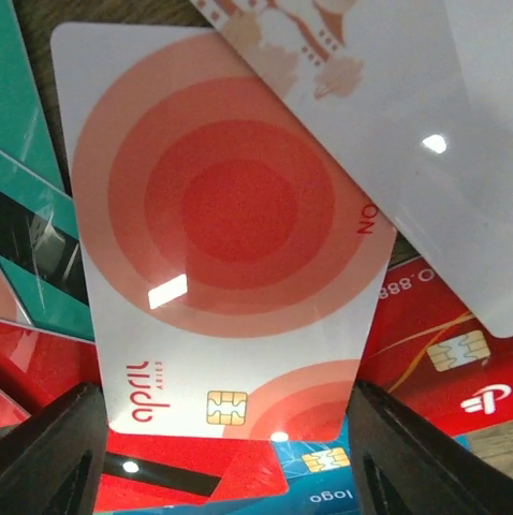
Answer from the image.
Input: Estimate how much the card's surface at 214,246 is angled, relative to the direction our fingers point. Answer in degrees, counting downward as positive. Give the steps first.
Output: Normal (right, down, forward): x=0.05, y=0.53, z=-0.85
Fingers: x=-0.06, y=-0.42, z=0.90
Result: 7
